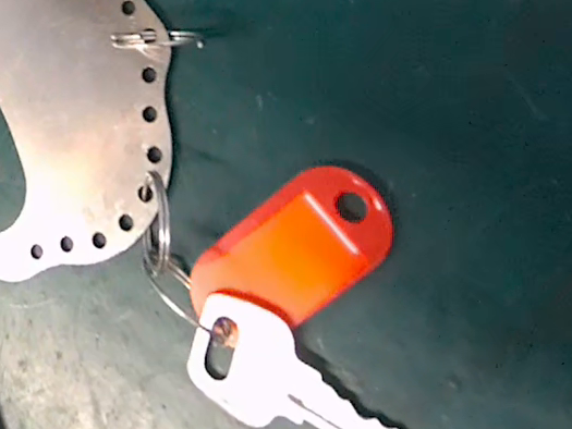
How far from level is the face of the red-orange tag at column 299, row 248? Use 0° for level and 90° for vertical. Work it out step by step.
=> Normal (right, down, forward): [-0.20, 0.06, -0.98]
Up: [-0.20, 0.04, -0.98]
Result: 1 degree.
